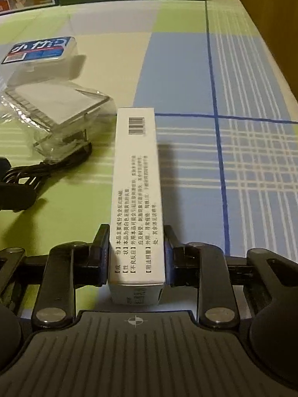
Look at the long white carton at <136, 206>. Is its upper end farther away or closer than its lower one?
Farther away
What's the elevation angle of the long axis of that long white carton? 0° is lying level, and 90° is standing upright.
5°
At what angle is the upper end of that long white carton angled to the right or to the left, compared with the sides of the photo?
0°
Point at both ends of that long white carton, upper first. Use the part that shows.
<136, 107> and <136, 304>
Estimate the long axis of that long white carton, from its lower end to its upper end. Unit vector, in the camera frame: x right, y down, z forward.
x=-0.03, y=-0.80, z=0.60
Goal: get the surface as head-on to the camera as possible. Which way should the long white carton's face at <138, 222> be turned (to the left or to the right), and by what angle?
Turn it right by 2°
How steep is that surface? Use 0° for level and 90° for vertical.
6°
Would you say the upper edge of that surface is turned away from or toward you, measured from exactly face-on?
Away
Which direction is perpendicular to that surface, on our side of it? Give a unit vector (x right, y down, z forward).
x=0.01, y=-0.61, z=-0.79
